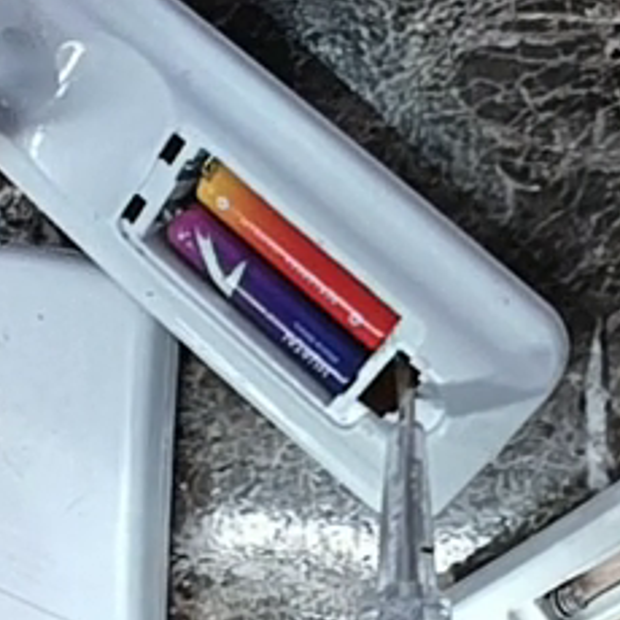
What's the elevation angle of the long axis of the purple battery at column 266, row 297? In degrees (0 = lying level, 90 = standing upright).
6 degrees.
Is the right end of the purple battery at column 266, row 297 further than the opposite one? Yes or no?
No.
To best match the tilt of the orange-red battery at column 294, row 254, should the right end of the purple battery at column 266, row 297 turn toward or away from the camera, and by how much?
Turn it toward the camera by 1 degree.
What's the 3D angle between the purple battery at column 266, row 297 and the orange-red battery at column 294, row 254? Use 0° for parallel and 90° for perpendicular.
1 degree.
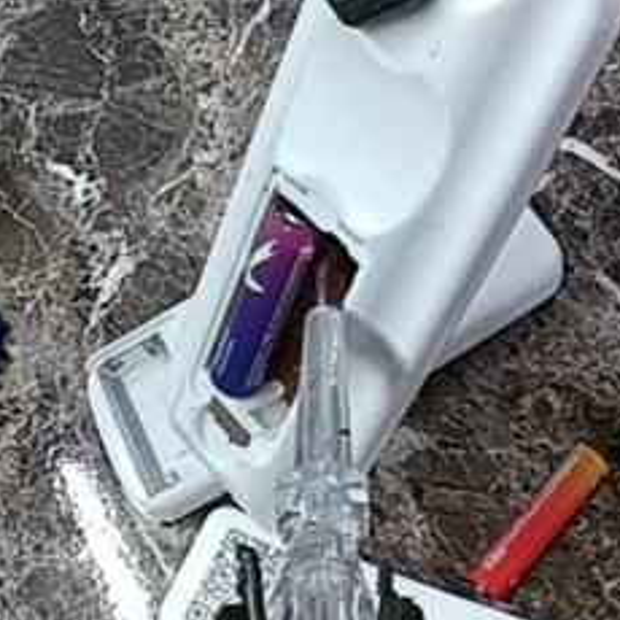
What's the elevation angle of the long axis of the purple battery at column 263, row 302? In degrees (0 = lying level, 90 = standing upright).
46 degrees.
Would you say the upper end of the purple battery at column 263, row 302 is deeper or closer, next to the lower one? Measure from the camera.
Closer.
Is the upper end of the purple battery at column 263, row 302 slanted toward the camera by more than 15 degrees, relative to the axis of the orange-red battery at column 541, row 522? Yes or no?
Yes.
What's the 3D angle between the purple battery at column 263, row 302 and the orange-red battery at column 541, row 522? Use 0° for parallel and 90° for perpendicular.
46 degrees.
